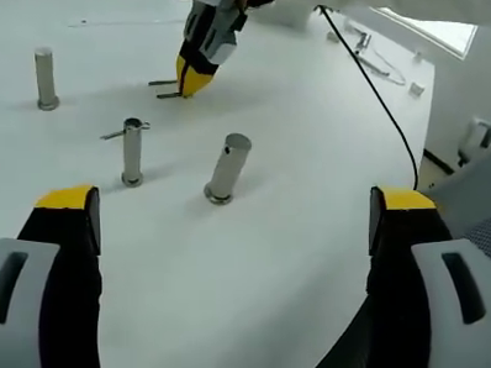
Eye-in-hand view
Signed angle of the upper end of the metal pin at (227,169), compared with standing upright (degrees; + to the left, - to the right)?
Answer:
-1
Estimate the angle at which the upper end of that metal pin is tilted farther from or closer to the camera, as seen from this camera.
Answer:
closer by 46°
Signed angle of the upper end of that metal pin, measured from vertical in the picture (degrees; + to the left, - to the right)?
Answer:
-24
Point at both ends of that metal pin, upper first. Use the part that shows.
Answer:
(242,135) and (212,202)
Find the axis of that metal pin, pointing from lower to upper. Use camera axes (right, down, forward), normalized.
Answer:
(0.32, -0.61, -0.72)
